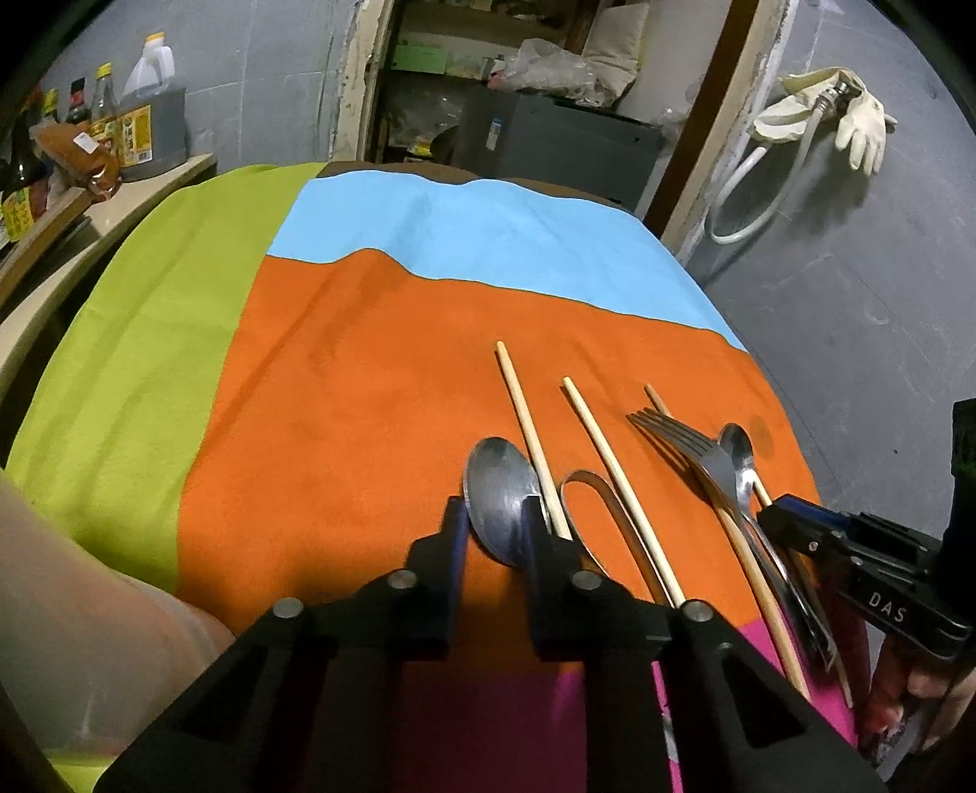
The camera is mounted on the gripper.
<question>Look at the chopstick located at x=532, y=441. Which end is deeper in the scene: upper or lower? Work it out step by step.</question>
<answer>Ends: upper x=497, y=341; lower x=565, y=541
Axis, lower to upper (right, down, forward): (-0.23, -0.78, 0.58)
Result: upper</answer>
